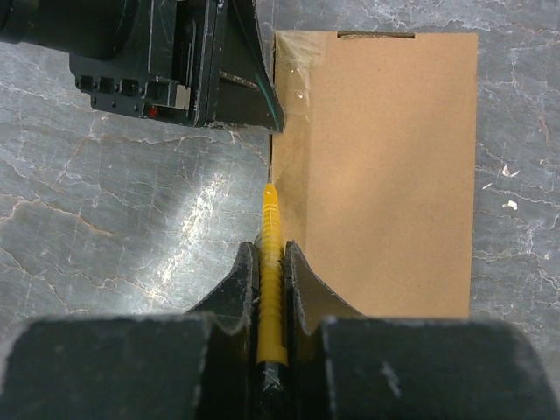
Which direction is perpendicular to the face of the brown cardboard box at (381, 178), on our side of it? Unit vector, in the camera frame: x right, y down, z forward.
[-0.01, 0.04, -1.00]

